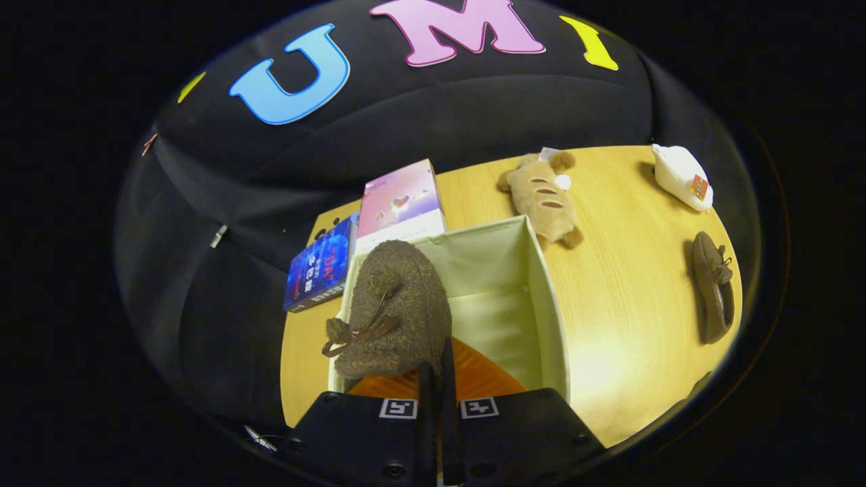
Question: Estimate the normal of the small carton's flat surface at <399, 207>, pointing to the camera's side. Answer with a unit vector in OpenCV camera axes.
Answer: x=-0.42, y=-0.49, z=-0.76

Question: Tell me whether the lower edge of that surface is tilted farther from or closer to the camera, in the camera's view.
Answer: closer

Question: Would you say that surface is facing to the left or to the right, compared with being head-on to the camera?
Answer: left

